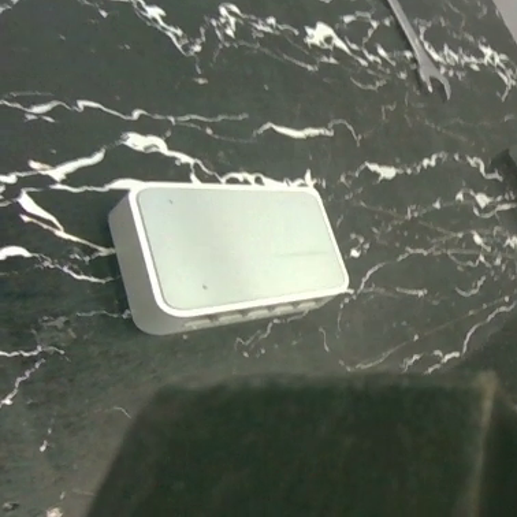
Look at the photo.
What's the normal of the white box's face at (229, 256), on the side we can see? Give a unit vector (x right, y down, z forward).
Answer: [0.47, -0.43, -0.77]
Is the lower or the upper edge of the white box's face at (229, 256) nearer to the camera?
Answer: Lower.
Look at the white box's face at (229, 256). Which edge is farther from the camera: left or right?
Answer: Right.
